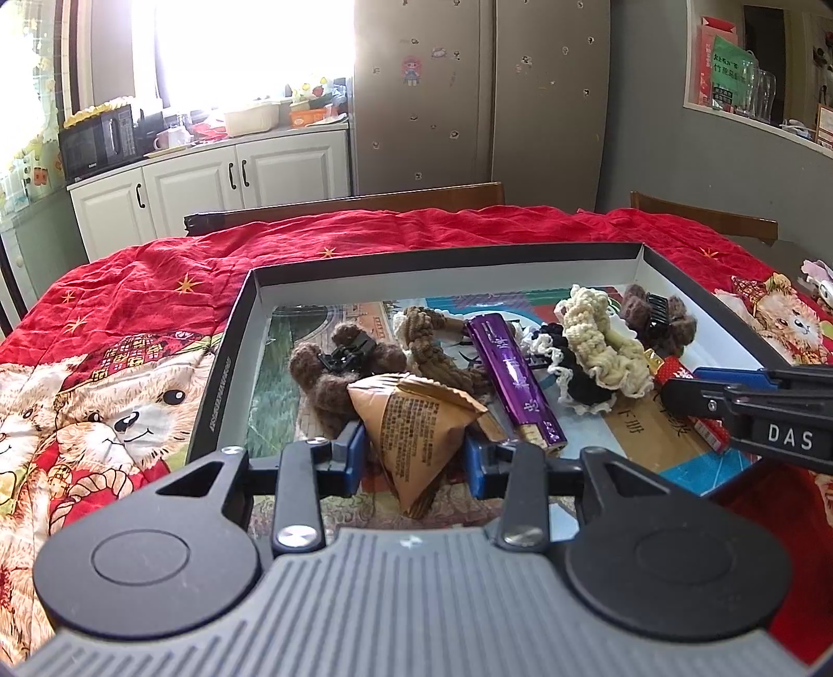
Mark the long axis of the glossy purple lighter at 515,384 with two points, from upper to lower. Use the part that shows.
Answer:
479,314 and 549,455
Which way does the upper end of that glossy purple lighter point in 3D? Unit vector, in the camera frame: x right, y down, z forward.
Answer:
x=-0.27, y=-0.73, z=0.63
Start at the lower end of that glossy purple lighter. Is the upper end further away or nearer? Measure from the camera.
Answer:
further away
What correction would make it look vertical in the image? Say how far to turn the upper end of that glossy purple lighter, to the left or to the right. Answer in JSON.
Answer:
{"turn": "right", "degrees": 26}
